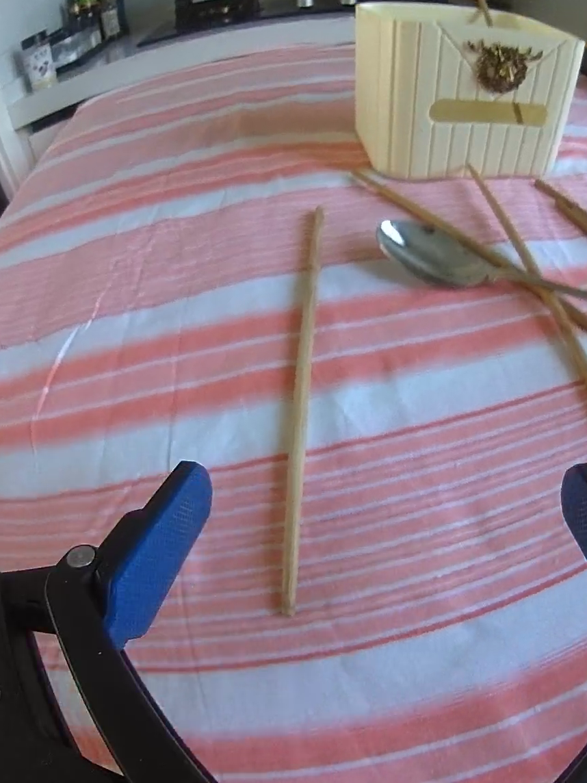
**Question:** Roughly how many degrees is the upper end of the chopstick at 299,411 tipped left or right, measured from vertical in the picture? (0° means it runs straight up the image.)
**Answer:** 4° right

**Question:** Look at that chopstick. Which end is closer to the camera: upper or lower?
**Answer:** the lower end

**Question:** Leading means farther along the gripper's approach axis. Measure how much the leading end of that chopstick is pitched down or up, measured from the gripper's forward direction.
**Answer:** 37° up

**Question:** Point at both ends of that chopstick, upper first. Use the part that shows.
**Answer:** 321,206 and 290,615

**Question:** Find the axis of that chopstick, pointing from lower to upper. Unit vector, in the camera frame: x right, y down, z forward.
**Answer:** [0.08, -0.85, 0.51]

